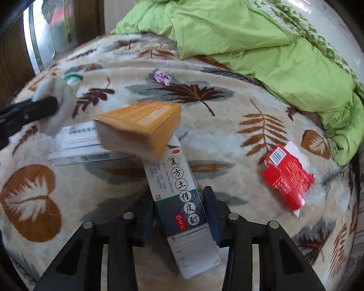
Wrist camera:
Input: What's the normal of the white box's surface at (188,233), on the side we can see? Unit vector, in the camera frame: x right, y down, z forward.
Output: [0.12, -0.43, -0.90]
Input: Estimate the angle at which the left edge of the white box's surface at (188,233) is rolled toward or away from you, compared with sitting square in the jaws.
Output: 6° toward
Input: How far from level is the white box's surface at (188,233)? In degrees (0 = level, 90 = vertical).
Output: 8°
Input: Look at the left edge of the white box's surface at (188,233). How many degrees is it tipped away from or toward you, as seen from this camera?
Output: 10° toward
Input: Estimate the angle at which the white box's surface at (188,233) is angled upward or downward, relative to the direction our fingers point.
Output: 38° up
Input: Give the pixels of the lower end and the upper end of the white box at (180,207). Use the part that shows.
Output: (201,275) and (161,137)
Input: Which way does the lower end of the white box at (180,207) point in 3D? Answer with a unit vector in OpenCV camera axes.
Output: [0.27, 0.87, -0.42]
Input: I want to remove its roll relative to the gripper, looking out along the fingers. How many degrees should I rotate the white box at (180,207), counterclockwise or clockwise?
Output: turn it 20° CW
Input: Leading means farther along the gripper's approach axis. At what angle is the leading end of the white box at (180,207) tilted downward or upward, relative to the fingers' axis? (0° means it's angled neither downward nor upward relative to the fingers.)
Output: 52° up
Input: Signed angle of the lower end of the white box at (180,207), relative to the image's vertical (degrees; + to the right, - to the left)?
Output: 16
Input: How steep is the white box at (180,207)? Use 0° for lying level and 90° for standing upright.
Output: 5°
